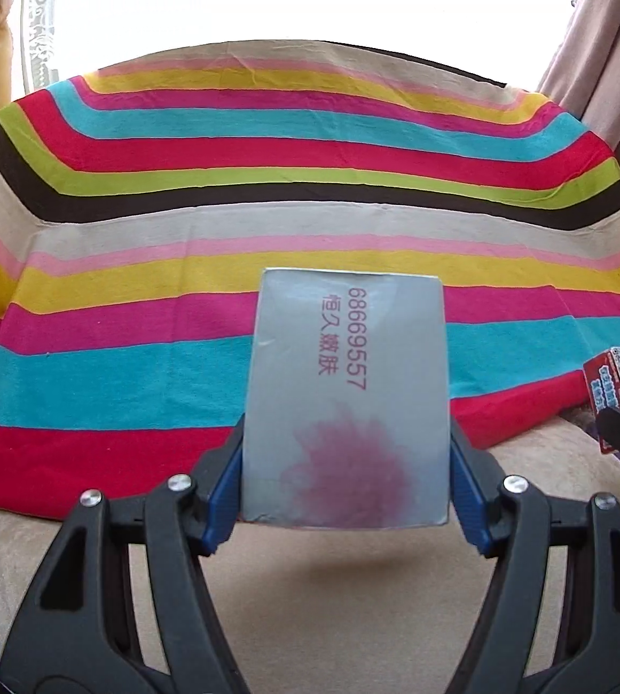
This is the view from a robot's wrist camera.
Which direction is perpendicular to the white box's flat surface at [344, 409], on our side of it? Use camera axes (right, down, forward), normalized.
(-0.05, -0.27, -0.96)
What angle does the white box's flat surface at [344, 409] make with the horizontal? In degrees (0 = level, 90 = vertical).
18°
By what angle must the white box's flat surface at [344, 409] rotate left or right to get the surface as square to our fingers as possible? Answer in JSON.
{"turn": "left", "degrees": 3}
